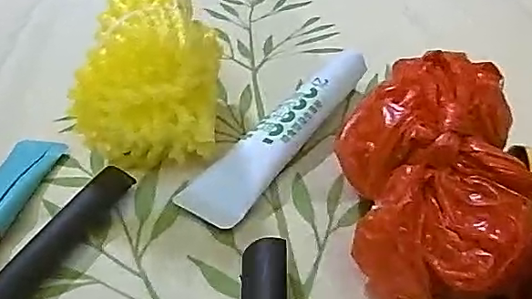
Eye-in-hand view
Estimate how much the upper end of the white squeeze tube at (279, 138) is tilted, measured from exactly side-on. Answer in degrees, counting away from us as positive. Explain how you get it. Ends: upper (361, 54); lower (198, 225)
Axis, lower to upper (right, down, forward): x=0.58, y=-0.62, z=0.53
Result: 35
